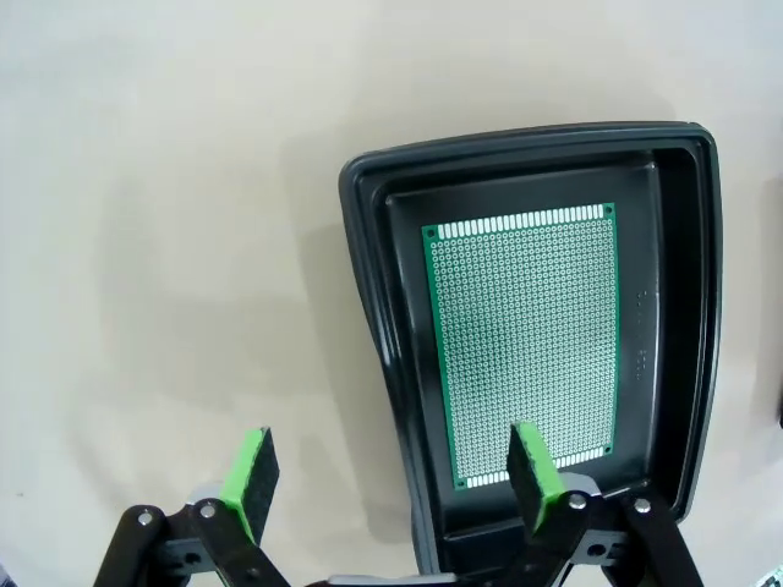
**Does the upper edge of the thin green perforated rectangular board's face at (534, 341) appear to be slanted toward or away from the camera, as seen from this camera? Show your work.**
Normal (right, down, forward): [0.04, 0.22, -0.97]
Result: toward

